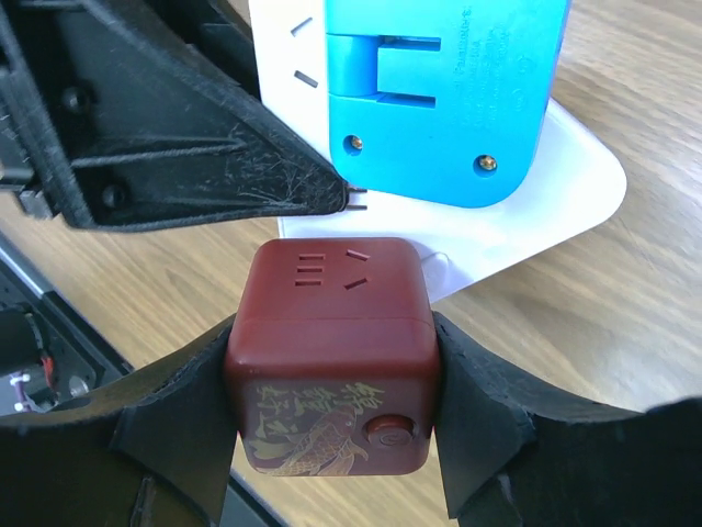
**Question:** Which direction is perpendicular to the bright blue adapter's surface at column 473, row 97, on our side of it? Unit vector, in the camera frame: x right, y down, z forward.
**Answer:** (-0.42, 0.50, -0.76)

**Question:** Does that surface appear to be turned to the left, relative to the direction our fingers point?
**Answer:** Yes.

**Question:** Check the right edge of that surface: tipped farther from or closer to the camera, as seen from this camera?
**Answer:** Closer to the camera.

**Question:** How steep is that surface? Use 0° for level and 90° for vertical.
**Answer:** 18 deg.

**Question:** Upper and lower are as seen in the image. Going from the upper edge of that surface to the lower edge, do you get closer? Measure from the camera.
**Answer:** No.

